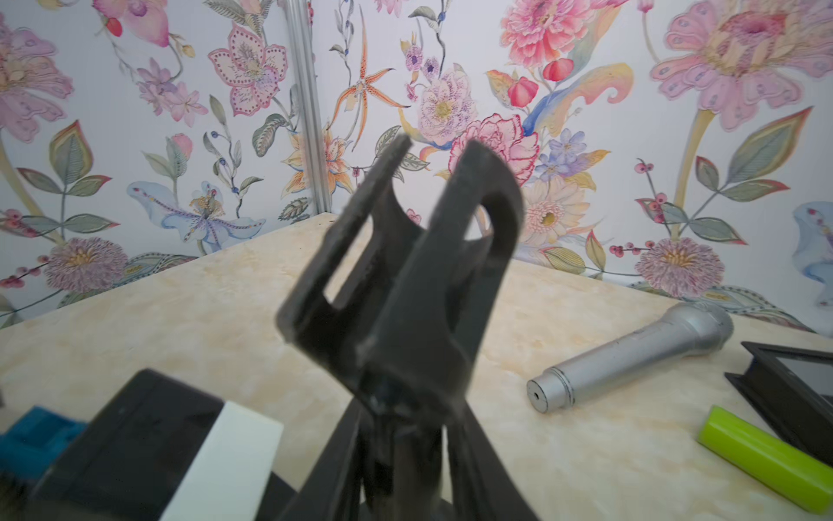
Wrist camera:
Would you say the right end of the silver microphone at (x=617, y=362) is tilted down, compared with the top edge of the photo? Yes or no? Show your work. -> Ends: right (x=726, y=311); left (x=531, y=402)
Result: No
